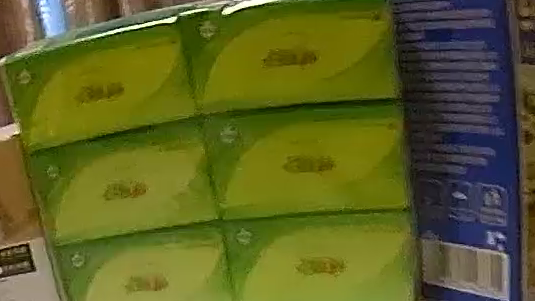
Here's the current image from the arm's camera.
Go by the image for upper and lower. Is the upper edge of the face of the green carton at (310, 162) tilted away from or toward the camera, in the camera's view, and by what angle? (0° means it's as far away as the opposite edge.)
toward by 10°
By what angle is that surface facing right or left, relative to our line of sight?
left by 7°
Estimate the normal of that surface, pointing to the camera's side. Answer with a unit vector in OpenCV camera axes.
(-0.16, 0.16, -0.97)
